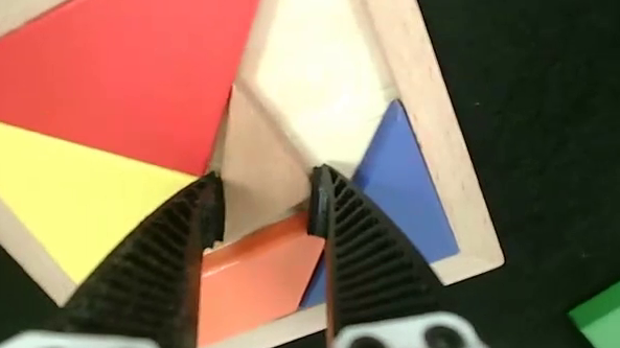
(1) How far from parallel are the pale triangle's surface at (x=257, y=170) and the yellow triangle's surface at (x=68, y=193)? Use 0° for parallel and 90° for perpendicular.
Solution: 1 degree.
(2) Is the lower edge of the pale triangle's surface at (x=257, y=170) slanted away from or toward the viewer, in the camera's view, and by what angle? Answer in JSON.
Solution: {"direction": "away", "degrees": 33}
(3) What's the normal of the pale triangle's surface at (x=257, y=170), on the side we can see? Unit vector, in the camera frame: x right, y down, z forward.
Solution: x=0.08, y=0.54, z=-0.84
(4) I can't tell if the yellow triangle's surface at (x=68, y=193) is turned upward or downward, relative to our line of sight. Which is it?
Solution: Down.
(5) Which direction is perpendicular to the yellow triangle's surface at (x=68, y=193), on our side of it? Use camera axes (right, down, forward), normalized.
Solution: x=0.07, y=0.54, z=-0.84
